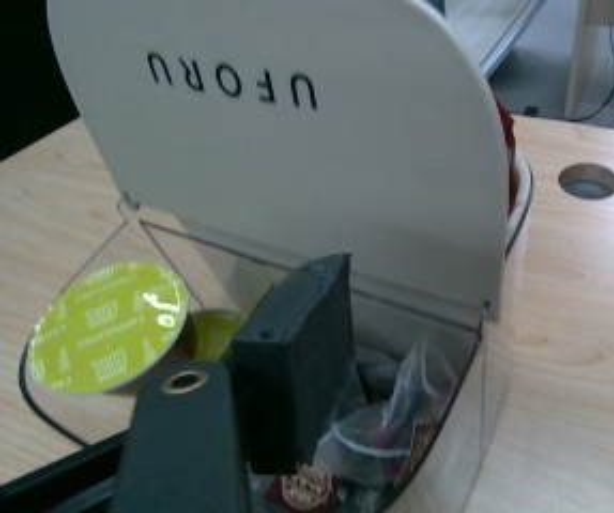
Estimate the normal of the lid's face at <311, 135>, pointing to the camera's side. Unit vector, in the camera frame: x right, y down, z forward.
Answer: (-0.57, 0.60, -0.56)
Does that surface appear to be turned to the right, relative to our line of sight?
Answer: no
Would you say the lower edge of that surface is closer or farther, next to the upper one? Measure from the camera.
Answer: farther
